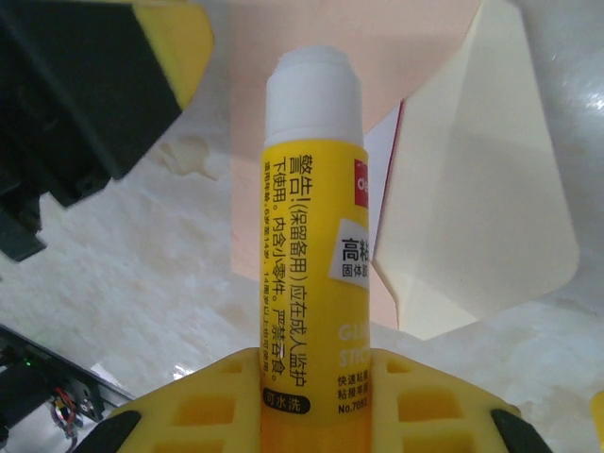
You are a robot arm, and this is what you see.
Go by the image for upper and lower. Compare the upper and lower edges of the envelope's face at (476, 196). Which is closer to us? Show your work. Normal (right, down, forward): x=-0.41, y=0.39, z=-0.82
Result: Upper.
